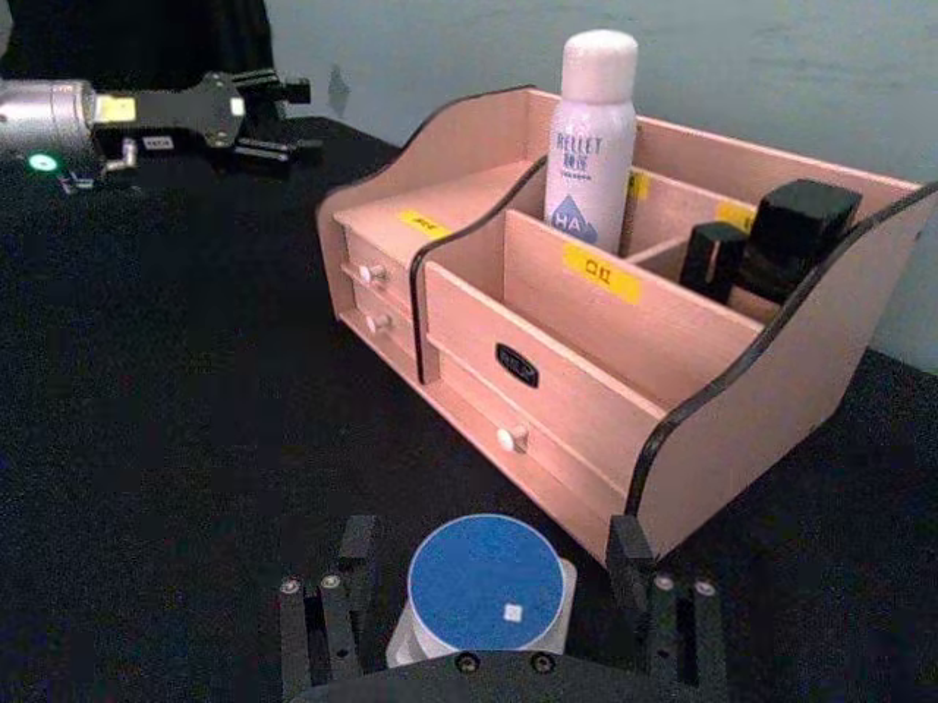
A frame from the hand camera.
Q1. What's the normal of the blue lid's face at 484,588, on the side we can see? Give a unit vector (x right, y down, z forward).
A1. [-0.04, -0.78, -0.63]

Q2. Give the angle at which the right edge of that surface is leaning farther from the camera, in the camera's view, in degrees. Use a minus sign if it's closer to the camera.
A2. -1

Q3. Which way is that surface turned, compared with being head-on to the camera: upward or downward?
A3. up

